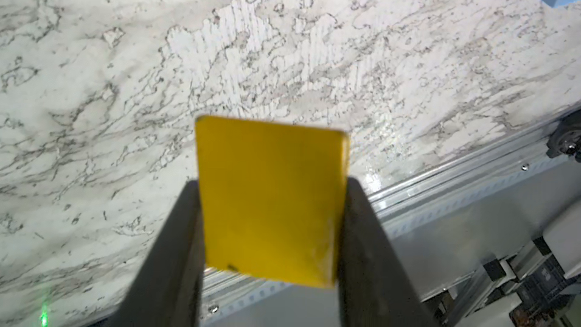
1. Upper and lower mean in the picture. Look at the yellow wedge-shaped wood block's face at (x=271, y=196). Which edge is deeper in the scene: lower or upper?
The lower edge.
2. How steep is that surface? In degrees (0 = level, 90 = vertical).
38°.
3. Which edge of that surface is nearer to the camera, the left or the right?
The right edge.
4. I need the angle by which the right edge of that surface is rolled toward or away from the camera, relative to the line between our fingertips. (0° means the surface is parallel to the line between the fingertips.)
8° toward the camera.
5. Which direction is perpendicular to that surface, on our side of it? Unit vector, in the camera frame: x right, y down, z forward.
(-0.07, 0.55, -0.83)
